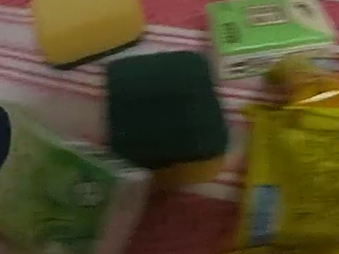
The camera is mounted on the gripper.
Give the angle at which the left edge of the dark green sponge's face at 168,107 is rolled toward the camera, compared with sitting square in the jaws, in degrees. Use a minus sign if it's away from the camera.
-9
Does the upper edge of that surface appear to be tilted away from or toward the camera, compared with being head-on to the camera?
away from the camera
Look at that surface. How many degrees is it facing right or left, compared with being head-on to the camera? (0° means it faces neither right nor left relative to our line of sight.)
left by 12 degrees
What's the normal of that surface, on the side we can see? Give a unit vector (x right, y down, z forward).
[-0.15, -0.61, -0.78]
